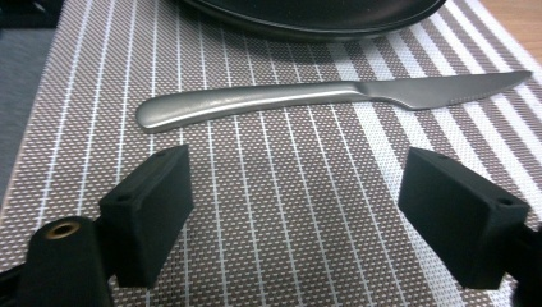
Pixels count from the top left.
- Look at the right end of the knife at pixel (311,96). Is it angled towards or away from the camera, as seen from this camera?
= Away.
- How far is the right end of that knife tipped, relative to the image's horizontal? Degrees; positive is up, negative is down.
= 3
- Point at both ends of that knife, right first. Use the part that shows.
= (530,85) and (134,106)
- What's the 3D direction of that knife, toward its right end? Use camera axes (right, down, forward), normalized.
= [0.98, -0.09, 0.18]
